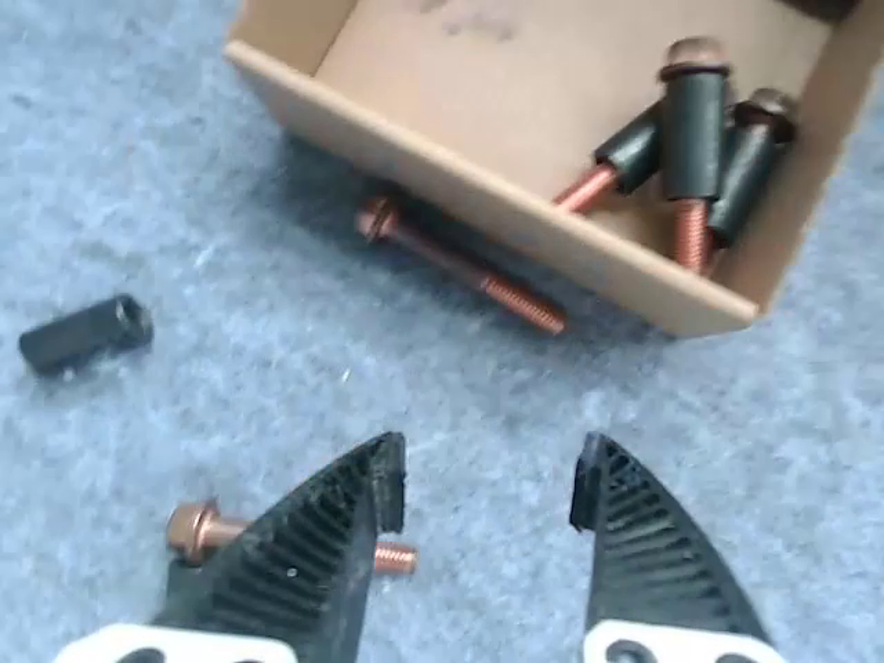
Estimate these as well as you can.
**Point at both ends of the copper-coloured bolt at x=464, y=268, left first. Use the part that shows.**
x=362, y=208 and x=565, y=327

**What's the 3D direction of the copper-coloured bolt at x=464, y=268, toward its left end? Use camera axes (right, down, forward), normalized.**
[-0.86, -0.51, 0.02]

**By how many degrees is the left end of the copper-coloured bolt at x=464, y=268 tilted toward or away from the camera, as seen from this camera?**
Away by 2°

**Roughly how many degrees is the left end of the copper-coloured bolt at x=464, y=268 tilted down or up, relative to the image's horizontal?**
Up by 30°

